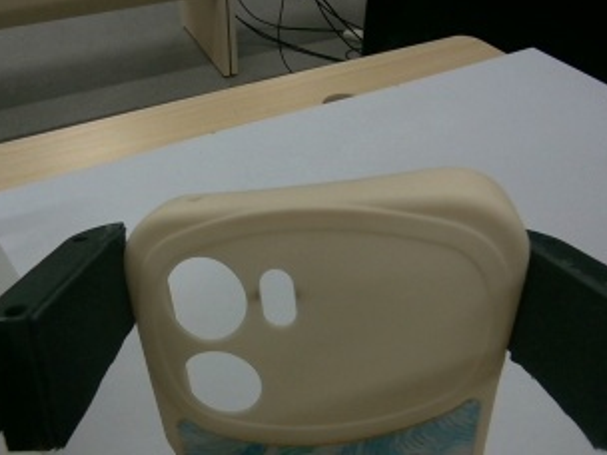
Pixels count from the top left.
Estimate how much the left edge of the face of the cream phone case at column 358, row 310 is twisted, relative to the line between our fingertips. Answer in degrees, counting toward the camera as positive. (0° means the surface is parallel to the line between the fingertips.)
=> -6
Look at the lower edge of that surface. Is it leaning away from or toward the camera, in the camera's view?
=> Away.
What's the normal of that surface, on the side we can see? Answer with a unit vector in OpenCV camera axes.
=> [-0.03, 0.28, -0.96]
